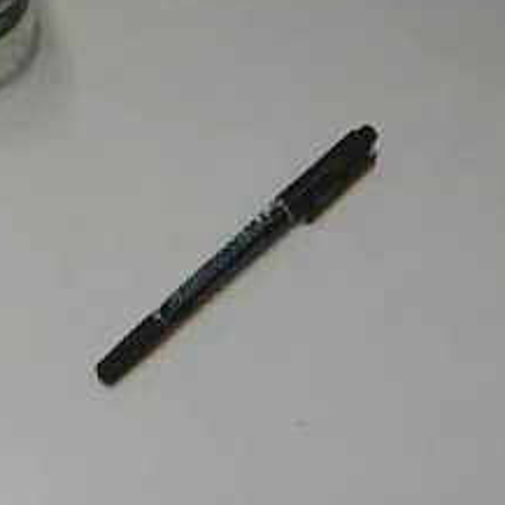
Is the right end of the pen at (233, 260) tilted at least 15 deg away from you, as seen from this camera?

Yes

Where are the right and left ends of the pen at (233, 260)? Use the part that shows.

(378, 134) and (97, 378)

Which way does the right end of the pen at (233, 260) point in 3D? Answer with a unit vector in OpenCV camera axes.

[0.66, -0.58, 0.47]

